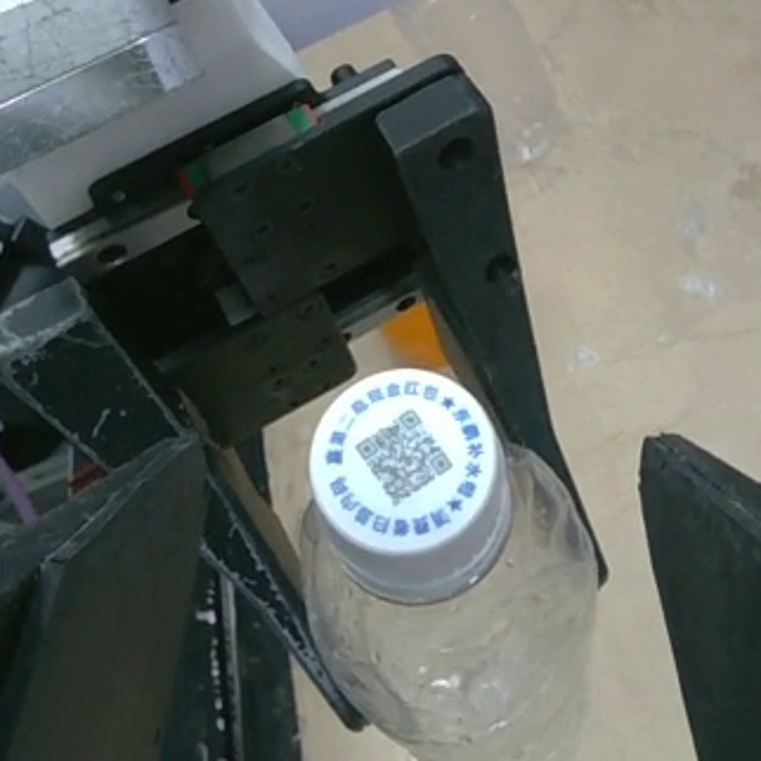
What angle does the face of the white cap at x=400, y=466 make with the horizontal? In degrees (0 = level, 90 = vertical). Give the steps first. Normal (right, down, forward): x=-0.10, y=-0.30, z=-0.95
Up: x=-0.40, y=-0.45, z=-0.80
Result: 21 degrees
